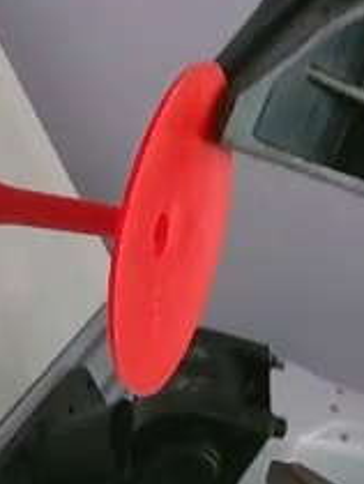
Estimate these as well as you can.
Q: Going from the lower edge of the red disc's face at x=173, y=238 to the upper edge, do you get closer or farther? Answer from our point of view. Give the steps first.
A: Normal (right, down, forward): [0.93, 0.18, -0.32]
Result: closer
